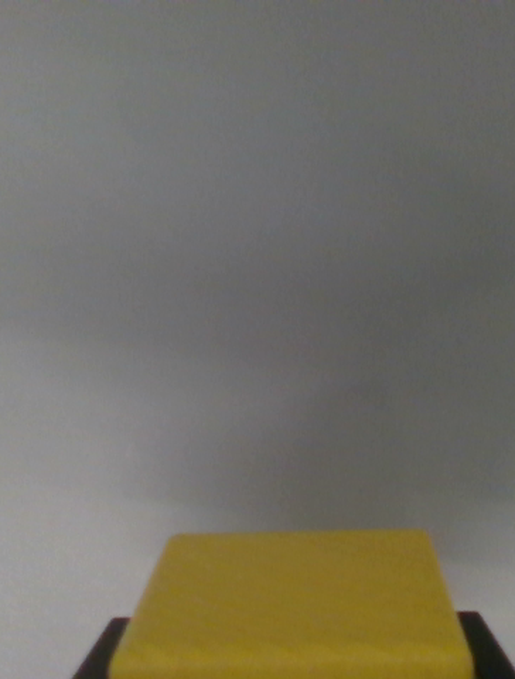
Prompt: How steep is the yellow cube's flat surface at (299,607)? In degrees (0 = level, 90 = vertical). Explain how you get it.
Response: Normal (right, down, forward): (-0.02, -0.97, -0.22)
Up: (-0.06, 0.13, -0.99)
Result: 85 degrees

